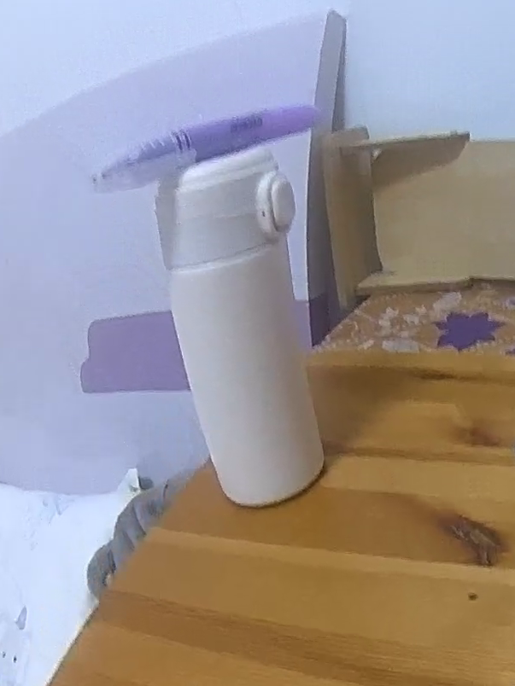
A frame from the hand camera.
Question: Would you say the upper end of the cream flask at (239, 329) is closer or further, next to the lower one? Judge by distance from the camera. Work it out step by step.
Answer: Ends: upper (222, 152); lower (277, 504)
Axis, lower to upper (right, down, forward): x=-0.19, y=-0.91, z=-0.38
Result: closer

